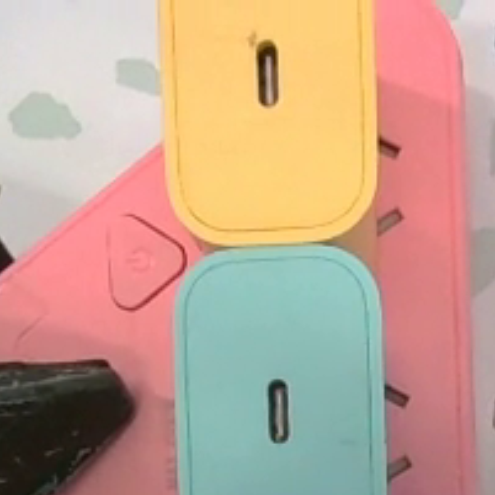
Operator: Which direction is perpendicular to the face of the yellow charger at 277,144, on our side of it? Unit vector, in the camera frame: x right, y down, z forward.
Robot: [-0.20, -0.25, -0.95]
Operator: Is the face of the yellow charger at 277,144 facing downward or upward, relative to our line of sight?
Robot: Up
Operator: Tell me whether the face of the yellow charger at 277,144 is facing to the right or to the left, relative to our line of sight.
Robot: Left
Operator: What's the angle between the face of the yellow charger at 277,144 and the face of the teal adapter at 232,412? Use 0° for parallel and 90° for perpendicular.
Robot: 3°
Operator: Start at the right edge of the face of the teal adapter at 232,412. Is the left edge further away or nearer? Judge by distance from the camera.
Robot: Further away
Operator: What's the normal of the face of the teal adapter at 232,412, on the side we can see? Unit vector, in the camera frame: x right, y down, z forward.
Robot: [-0.16, -0.21, -0.96]
